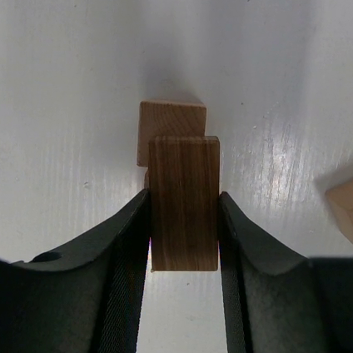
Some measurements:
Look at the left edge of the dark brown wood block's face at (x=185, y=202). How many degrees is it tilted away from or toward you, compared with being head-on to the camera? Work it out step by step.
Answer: Normal (right, down, forward): x=-0.06, y=0.21, z=-0.98
Result: Away by 2°
